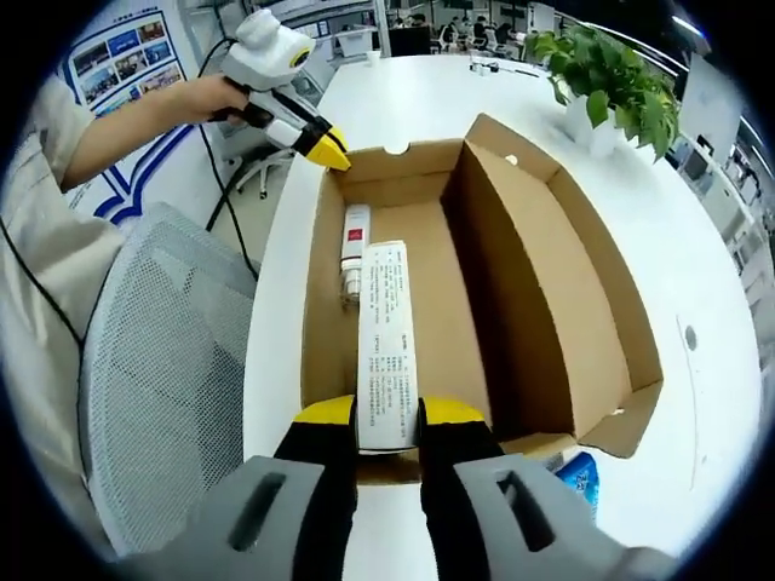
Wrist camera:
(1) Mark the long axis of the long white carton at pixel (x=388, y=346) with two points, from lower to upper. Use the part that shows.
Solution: (x=392, y=450) and (x=384, y=241)
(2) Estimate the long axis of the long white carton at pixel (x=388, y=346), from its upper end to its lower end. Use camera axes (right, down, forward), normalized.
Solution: x=0.04, y=0.87, z=-0.49
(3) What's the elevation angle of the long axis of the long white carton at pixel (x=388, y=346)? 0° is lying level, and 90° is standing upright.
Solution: 0 degrees
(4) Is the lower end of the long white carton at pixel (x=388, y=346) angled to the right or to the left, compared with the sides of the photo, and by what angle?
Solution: to the right by 2 degrees
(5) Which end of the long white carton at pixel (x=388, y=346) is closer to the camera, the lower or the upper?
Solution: the lower end
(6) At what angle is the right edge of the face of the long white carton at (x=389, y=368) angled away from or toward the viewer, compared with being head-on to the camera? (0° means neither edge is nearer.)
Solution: toward the viewer by 3 degrees
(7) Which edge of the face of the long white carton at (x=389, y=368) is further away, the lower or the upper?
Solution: the upper edge
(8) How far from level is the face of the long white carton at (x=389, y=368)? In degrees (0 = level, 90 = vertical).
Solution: 4 degrees
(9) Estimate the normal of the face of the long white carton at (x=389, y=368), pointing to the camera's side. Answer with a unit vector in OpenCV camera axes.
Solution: x=-0.06, y=-0.51, z=-0.86
